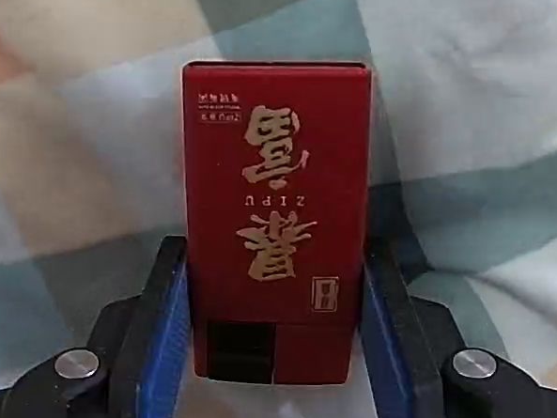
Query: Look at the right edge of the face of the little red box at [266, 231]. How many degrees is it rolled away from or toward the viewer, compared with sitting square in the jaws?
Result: Toward the viewer by 1°
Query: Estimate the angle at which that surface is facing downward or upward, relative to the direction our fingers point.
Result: Upward by 3°
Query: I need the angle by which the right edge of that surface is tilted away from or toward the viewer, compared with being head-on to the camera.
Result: Toward the viewer by 1°
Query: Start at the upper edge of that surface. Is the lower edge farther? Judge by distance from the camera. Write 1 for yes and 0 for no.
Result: 1
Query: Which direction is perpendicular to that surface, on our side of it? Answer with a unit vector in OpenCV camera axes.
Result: (0.00, 0.38, -0.93)
